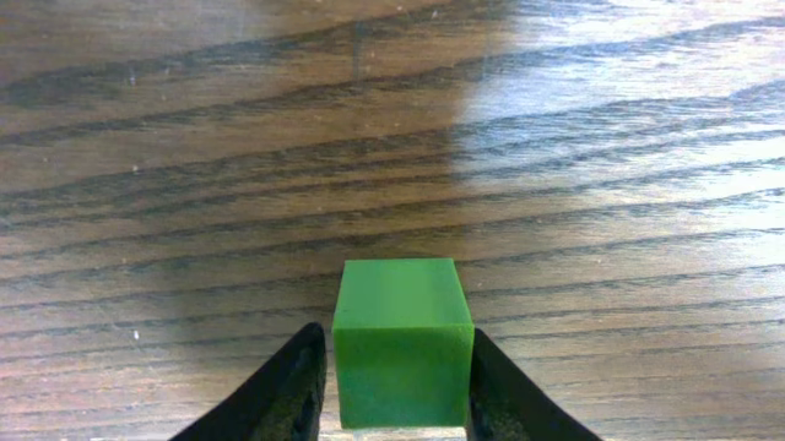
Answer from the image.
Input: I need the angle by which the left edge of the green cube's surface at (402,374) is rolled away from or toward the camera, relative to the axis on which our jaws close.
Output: 2° toward the camera.
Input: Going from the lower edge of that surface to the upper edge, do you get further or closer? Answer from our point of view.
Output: Closer.
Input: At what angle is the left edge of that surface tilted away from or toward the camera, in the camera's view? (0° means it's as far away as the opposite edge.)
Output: 4° toward the camera.
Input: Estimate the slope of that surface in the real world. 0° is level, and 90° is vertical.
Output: 6°.
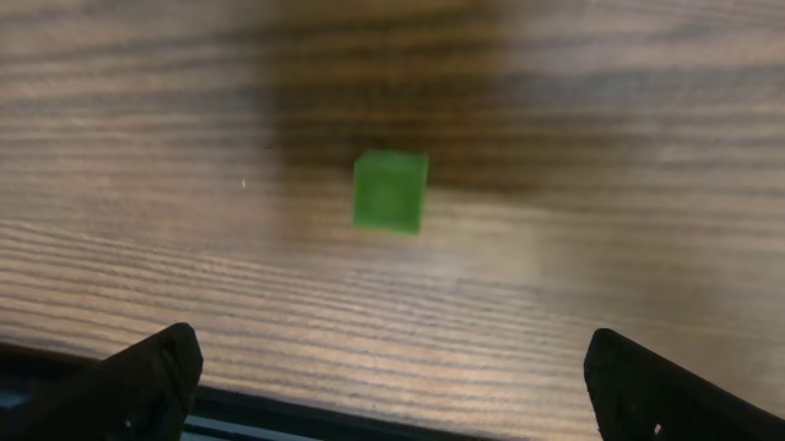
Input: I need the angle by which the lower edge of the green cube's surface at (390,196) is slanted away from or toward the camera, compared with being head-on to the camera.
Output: 12° away from the camera.
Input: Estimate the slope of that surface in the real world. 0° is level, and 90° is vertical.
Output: 4°.
